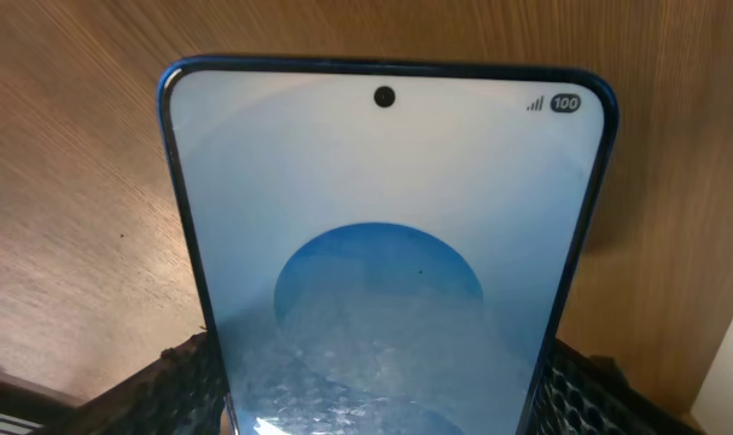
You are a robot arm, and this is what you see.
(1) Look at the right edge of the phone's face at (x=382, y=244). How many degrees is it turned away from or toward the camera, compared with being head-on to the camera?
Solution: 3 degrees toward
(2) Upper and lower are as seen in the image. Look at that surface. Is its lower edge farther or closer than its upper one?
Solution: farther
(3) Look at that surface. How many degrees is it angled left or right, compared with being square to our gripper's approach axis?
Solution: 2 degrees left
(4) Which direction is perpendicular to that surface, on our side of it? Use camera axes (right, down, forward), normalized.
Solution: [-0.09, 0.41, -0.91]
